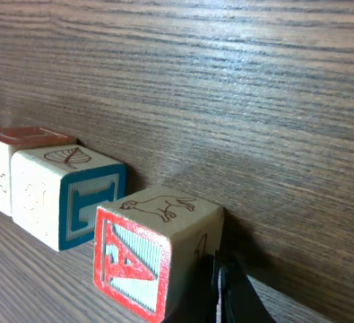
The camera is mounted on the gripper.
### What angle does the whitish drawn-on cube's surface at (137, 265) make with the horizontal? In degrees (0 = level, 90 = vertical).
2°.

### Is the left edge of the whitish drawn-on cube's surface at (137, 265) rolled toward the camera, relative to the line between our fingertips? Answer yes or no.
No.

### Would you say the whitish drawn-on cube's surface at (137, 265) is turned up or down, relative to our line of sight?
Down.

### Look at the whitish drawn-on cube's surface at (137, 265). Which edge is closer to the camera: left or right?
Right.

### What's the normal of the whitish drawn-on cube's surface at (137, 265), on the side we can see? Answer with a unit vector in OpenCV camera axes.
x=-0.60, y=0.13, z=-0.79

